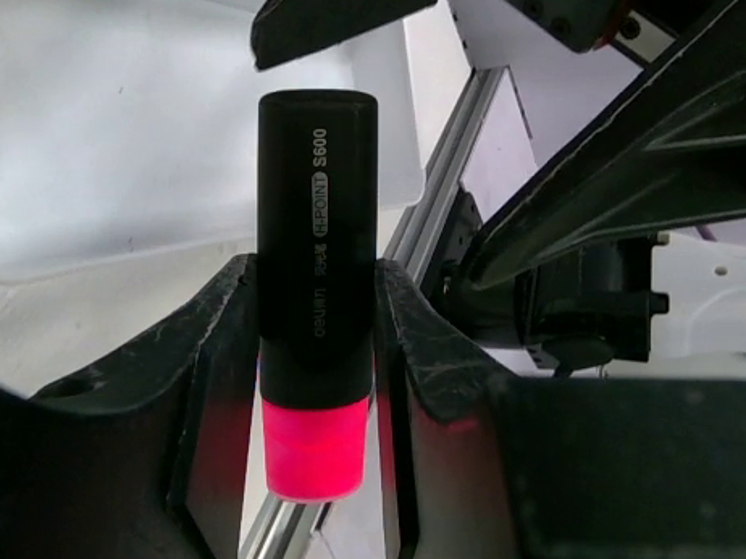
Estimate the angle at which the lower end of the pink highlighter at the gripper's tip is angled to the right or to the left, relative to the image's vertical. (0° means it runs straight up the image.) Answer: 0°
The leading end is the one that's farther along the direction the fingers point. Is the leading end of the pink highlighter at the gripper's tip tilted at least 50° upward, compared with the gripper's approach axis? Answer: yes
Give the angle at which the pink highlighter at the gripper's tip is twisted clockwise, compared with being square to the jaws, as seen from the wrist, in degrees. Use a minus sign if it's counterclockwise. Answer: 1
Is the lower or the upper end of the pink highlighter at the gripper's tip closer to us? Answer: the upper end
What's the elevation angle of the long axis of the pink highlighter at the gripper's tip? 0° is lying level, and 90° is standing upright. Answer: 15°
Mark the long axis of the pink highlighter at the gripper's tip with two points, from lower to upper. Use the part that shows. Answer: x=317, y=501 and x=317, y=90
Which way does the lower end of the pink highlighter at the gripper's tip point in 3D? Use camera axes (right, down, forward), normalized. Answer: x=-0.03, y=0.89, z=0.45
